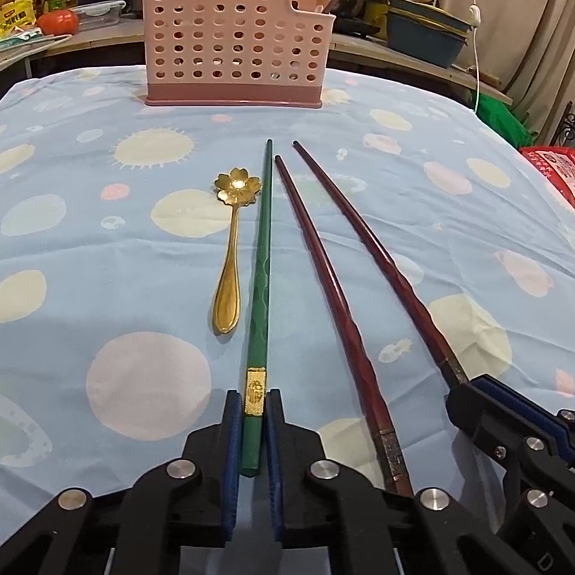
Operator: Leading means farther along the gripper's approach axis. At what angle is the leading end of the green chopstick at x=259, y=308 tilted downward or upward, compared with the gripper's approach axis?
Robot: 35 degrees upward
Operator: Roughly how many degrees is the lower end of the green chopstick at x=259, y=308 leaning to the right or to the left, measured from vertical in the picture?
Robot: 3 degrees to the left
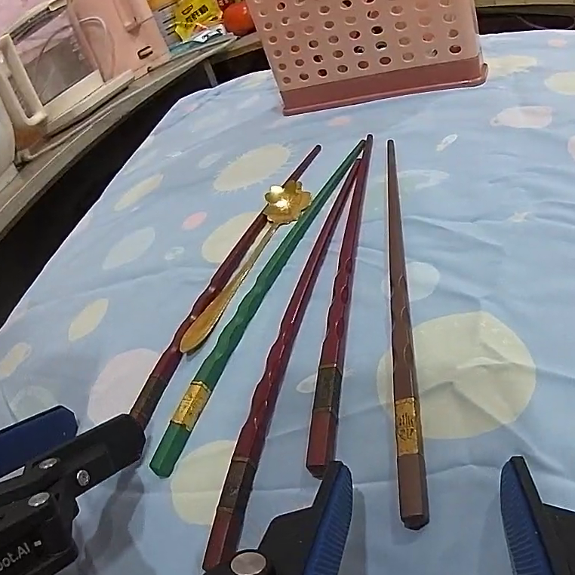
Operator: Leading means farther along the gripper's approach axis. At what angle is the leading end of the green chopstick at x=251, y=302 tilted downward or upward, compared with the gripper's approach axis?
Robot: 38 degrees upward
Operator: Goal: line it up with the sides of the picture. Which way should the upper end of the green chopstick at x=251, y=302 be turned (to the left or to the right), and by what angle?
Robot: turn it 32 degrees to the left
